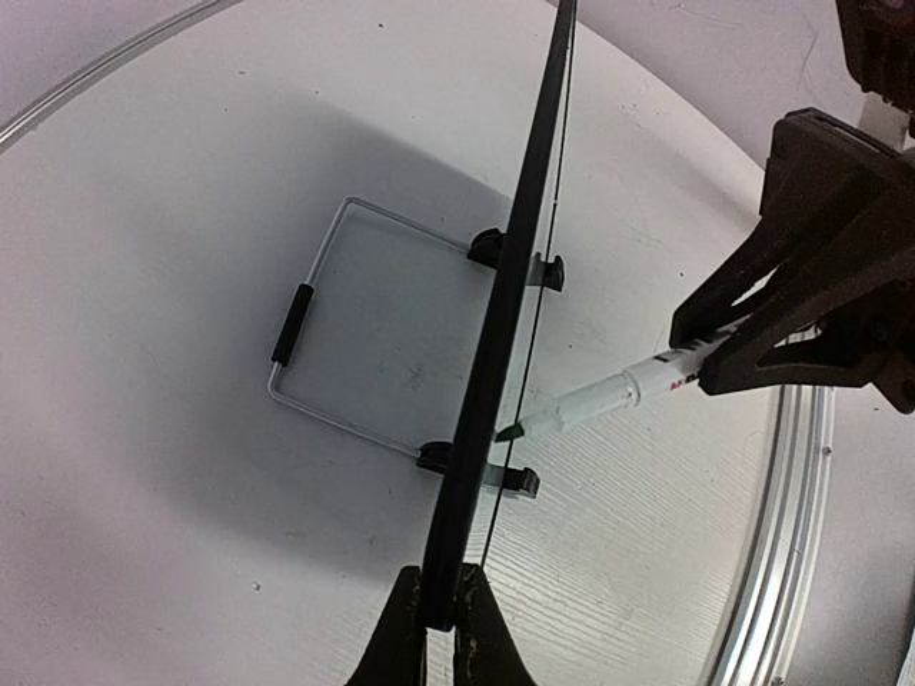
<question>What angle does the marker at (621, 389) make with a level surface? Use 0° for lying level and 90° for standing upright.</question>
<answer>21°</answer>
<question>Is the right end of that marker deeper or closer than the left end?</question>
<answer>deeper</answer>
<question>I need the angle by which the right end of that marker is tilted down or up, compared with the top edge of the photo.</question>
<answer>up by 24°</answer>
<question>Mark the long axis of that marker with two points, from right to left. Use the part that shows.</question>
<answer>(745, 332) and (495, 441)</answer>
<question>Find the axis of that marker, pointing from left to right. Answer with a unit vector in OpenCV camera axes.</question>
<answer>x=0.94, y=-0.34, z=0.09</answer>
